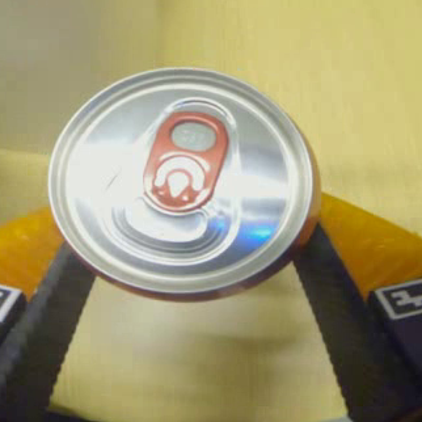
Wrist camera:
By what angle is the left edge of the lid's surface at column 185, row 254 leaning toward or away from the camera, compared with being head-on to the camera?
away from the camera by 4 degrees
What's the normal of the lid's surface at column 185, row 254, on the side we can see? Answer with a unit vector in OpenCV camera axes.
(-0.01, 0.03, -1.00)
